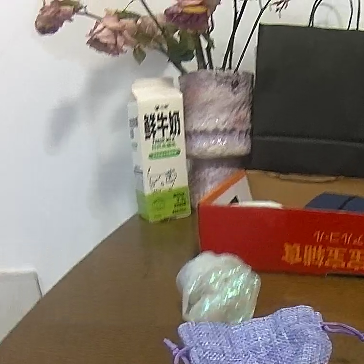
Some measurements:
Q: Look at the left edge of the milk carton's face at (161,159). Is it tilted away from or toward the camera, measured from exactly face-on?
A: toward
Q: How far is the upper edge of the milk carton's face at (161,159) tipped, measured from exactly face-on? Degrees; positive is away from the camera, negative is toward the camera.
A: -4
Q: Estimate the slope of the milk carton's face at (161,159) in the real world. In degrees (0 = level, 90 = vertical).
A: 90 degrees
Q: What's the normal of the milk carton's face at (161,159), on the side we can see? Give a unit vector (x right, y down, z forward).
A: (0.35, 0.12, -0.93)
